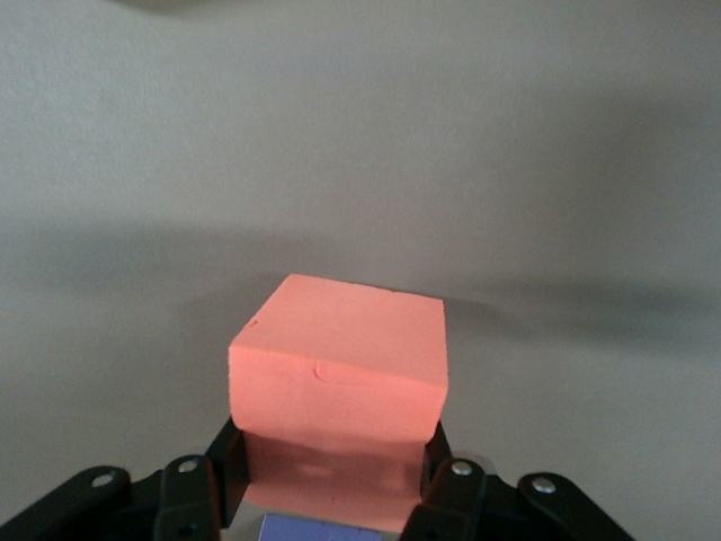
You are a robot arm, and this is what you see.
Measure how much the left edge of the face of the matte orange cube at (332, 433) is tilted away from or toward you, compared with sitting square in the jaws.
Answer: 6 degrees away from me
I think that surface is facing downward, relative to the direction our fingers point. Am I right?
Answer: yes
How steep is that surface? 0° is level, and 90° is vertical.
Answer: 14 degrees
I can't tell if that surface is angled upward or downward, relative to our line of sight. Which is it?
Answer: downward
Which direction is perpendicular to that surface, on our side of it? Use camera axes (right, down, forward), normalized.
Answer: (-0.11, 0.34, -0.93)
